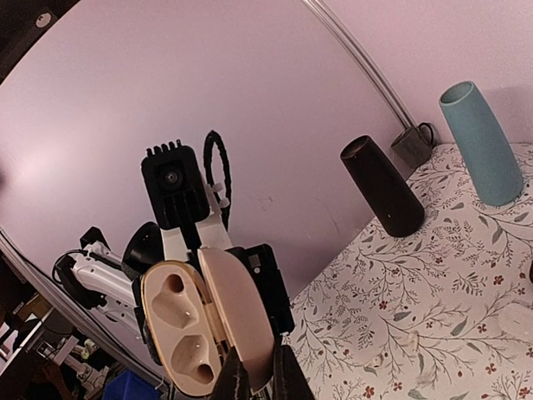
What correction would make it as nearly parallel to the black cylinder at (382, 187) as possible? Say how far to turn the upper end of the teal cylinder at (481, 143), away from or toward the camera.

0 deg.

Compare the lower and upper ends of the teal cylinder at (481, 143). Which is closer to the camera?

Upper.

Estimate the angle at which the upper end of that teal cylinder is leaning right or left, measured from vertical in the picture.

Left by 23 deg.

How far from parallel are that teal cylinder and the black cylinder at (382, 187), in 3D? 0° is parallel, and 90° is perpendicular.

2 deg.

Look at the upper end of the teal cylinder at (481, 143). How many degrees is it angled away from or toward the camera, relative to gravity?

Away by 1 deg.

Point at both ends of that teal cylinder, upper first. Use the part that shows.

(453, 85) and (504, 204)

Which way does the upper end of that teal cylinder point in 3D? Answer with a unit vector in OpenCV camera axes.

[-0.64, -0.73, -0.24]

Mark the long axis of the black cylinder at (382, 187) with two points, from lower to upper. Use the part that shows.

(413, 232) and (349, 143)

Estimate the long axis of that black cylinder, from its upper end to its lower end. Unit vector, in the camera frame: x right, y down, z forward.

[0.67, 0.71, 0.22]

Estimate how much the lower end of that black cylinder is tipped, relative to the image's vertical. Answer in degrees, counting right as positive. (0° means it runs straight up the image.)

36

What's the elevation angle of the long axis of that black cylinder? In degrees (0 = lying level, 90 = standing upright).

88 deg.

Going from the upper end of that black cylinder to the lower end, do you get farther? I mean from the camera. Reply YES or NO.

YES

